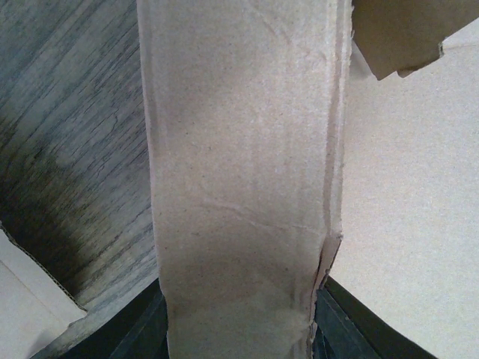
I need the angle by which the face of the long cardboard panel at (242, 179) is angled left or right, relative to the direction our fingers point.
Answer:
right by 4°
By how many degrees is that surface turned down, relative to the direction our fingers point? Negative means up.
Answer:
-12
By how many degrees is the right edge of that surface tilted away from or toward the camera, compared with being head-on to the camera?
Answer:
away by 4°
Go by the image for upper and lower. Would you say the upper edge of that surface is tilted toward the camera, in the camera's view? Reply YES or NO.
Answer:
YES
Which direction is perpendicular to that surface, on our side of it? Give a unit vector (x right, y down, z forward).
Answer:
(0.06, 0.22, -0.97)
